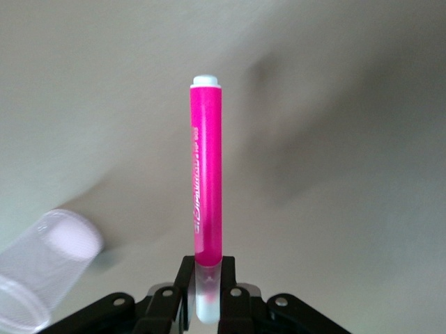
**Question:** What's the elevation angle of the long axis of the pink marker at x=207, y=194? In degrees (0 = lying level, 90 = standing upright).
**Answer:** 18 deg

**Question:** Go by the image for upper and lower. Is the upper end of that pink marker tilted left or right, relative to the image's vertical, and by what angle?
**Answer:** 1 deg left

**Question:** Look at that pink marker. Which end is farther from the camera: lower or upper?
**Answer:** Lower

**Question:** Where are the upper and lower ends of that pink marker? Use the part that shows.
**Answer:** x=205, y=75 and x=209, y=323

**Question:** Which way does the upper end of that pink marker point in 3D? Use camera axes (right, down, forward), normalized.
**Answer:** x=0.00, y=-0.98, z=-0.22

